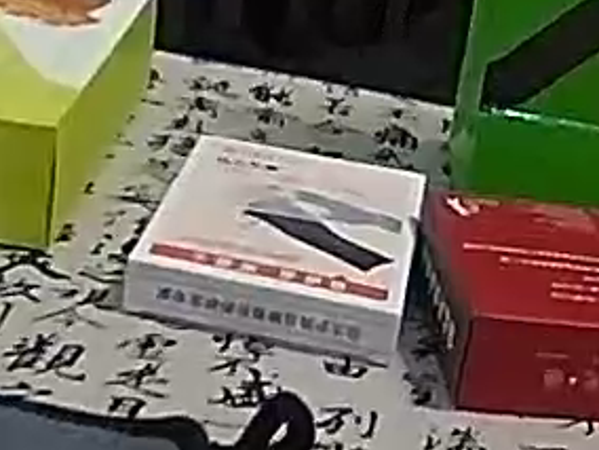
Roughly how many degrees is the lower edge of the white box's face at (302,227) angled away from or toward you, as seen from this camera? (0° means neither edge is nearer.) 66 deg toward.
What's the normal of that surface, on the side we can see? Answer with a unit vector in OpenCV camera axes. (0.15, -0.90, -0.40)
